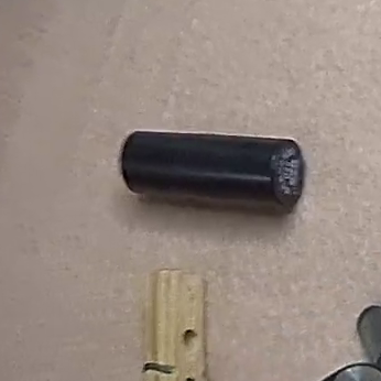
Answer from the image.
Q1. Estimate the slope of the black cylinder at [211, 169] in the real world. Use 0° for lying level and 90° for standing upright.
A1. 2 degrees

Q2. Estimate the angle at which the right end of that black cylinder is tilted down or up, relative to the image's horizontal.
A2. Down by 5 degrees

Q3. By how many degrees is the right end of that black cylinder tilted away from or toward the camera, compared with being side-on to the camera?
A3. Toward the camera by 35 degrees

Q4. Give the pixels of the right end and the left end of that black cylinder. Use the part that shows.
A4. [304, 176] and [120, 161]

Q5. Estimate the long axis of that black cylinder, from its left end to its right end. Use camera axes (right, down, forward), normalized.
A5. x=0.81, y=0.06, z=-0.59

